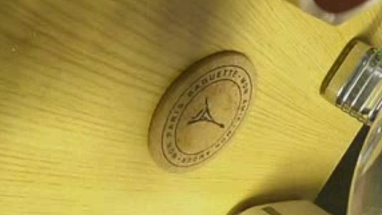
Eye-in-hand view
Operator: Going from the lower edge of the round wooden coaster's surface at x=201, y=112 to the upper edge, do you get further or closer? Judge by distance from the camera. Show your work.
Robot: Normal (right, down, forward): [0.64, 0.48, -0.60]
Result: closer
